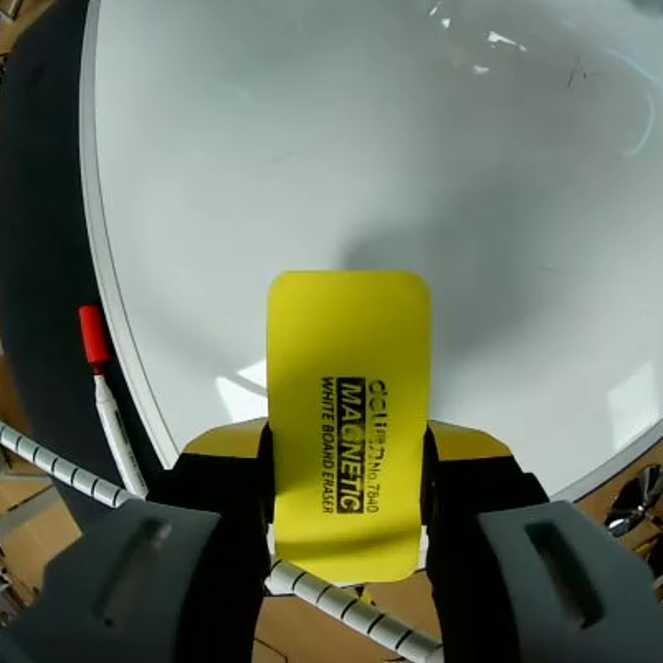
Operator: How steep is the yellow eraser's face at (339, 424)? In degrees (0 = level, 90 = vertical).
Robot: 7°
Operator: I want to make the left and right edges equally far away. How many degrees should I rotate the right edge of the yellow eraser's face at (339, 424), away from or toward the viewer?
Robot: turn it away from the viewer by 1°
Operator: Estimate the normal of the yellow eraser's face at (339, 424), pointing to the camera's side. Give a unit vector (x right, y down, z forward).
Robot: (-0.04, 0.02, -1.00)
